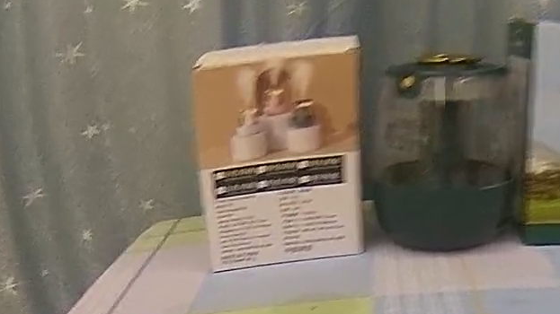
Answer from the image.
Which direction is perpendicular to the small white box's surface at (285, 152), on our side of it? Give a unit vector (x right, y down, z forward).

x=-0.08, y=0.19, z=-0.98

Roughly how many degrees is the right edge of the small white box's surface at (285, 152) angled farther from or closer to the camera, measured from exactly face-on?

4 deg closer to the camera

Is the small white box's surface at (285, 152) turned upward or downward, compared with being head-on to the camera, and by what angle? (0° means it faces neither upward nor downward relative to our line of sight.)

11 deg downward

